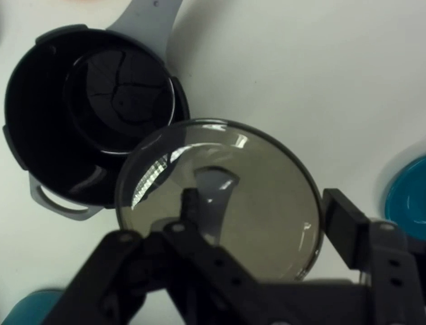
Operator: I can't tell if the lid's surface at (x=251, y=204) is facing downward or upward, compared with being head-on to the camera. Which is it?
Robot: down
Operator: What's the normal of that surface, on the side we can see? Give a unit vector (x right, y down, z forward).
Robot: [0.02, 0.28, -0.96]
